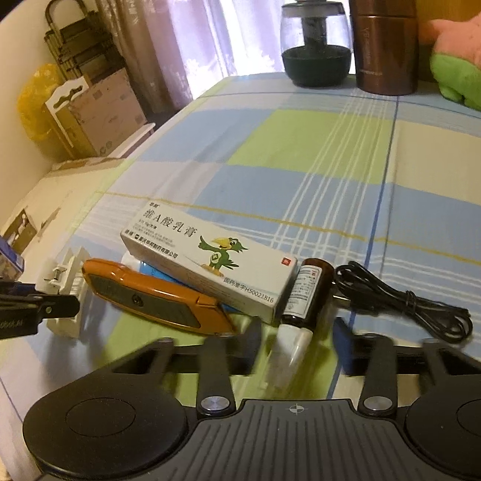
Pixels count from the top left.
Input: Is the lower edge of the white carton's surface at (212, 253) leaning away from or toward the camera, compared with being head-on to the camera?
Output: toward the camera
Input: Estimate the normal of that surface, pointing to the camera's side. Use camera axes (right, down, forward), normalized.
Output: x=-0.06, y=-0.61, z=-0.79
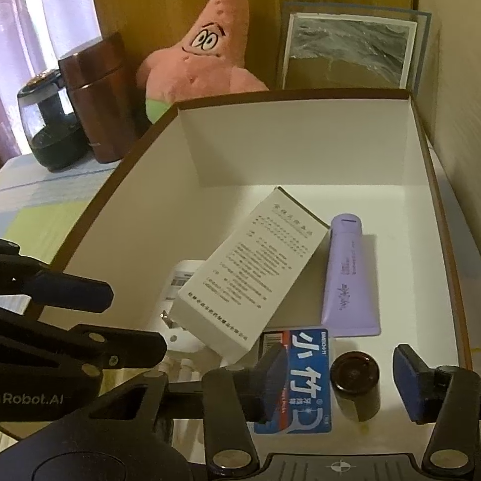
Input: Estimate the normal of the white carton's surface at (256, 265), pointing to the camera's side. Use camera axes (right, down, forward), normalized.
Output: x=0.35, y=-0.55, z=-0.76
